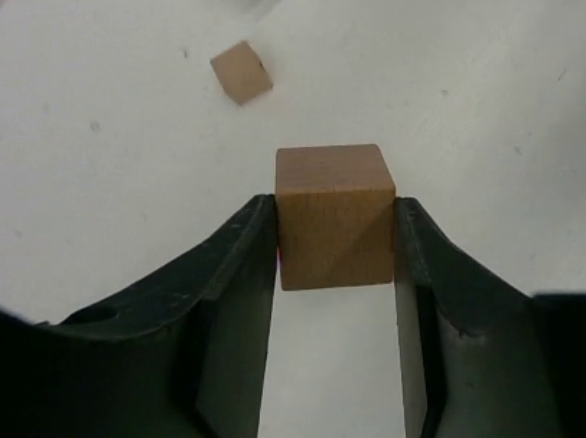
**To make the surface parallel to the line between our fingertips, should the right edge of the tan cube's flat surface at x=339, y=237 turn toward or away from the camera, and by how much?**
turn it 6° toward the camera

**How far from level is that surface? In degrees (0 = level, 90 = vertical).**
34°

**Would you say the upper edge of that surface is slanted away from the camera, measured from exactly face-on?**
no

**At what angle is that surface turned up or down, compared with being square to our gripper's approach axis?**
29° up

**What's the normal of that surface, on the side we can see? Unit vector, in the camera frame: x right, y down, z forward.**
(0.02, 0.44, -0.90)

